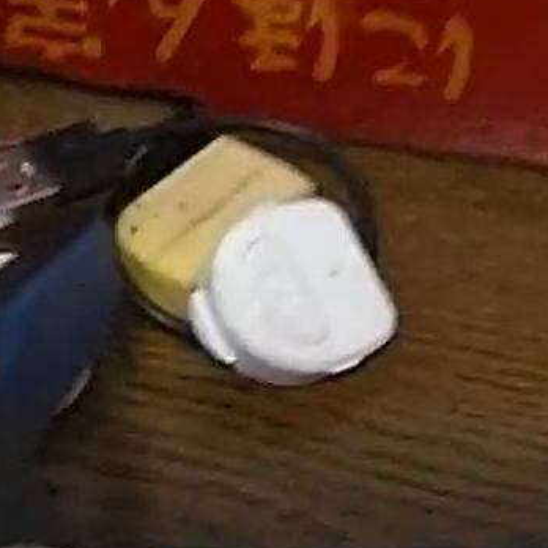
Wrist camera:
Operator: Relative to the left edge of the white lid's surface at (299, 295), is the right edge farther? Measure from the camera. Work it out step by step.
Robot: Normal (right, down, forward): x=0.22, y=-0.43, z=-0.87
Result: Yes
